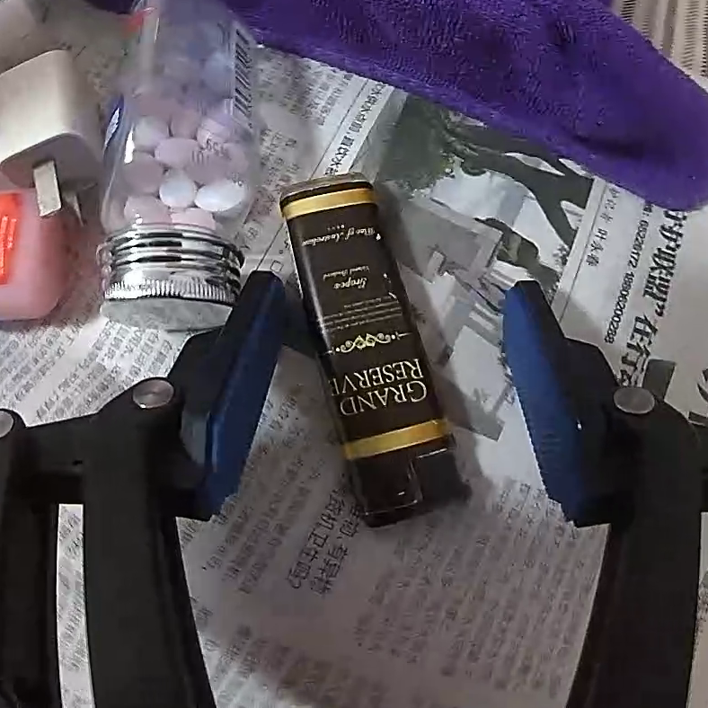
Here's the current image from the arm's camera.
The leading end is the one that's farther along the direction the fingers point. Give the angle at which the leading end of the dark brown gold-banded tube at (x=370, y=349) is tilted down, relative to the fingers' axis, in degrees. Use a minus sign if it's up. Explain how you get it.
Ends: upper (x=328, y=178); lower (x=417, y=516)
Axis, lower to upper (right, down, forward): (-0.23, -0.96, 0.15)
Fingers: (0.06, -0.58, 0.81)
Result: -46
